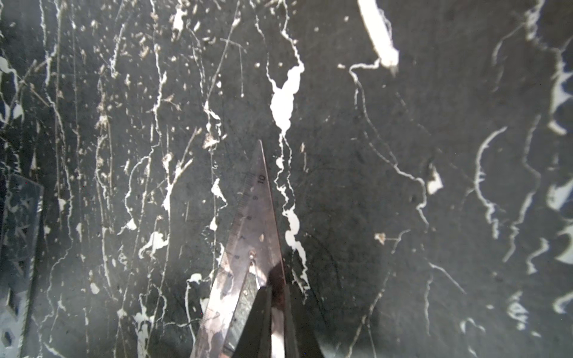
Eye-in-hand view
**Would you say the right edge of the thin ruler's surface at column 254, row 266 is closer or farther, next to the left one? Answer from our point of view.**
Closer

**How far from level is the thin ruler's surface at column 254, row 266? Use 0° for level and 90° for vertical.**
5°

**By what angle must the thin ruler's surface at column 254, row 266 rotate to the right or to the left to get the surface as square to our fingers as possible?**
Turn it 17° to the right

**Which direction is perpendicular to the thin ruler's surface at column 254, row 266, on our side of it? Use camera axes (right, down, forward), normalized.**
[-0.23, 0.03, -0.97]

